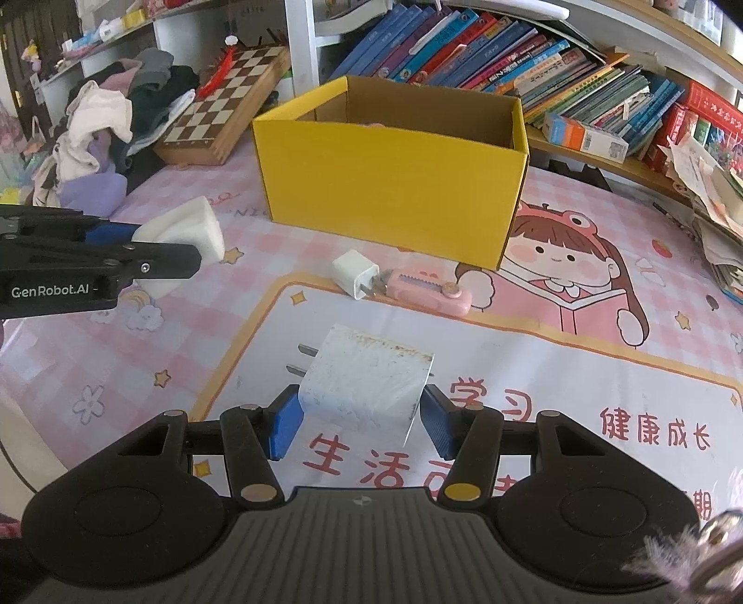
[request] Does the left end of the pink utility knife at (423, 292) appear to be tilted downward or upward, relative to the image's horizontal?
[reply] Up
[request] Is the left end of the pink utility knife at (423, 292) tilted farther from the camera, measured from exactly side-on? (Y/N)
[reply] Y
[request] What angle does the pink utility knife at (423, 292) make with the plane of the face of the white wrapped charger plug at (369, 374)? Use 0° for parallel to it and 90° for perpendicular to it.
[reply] 3 deg
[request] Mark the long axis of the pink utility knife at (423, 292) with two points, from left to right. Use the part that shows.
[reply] (375, 279) and (470, 305)
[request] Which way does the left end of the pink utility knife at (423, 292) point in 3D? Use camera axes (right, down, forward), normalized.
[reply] [-0.92, -0.27, 0.30]
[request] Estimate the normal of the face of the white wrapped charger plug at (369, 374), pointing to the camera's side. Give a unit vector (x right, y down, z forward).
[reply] [-0.01, -0.62, -0.78]
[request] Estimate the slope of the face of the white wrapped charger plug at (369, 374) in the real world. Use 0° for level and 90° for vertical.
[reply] 4 deg
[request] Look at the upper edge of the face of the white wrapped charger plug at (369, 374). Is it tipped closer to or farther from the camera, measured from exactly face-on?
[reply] Farther
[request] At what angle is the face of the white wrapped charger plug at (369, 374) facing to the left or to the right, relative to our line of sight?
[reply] Left by 1 deg
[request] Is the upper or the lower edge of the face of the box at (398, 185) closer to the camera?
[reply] Upper
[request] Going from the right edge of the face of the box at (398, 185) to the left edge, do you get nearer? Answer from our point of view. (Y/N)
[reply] N
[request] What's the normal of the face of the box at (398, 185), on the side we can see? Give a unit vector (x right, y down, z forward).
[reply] [-0.34, 0.71, -0.62]
